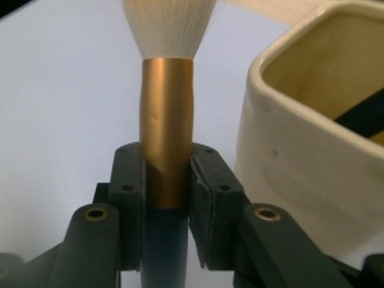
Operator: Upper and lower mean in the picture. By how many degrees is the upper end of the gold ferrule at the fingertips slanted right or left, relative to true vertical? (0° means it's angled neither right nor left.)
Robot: 15 degrees right.
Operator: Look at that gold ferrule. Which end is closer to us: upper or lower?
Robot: Upper.
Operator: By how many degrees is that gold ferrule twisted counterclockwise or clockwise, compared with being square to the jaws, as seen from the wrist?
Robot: 0 degrees.
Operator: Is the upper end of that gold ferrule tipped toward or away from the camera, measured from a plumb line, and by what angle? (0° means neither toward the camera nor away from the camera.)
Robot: 38 degrees away.
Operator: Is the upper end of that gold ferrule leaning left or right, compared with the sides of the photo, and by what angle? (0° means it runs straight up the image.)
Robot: 2 degrees right.
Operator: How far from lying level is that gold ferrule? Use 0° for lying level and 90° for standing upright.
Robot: 51 degrees.
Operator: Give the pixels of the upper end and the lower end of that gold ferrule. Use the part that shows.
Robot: (171, 58) and (166, 207)
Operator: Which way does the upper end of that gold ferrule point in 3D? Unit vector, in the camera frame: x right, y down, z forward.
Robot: (0.05, -0.96, -0.27)
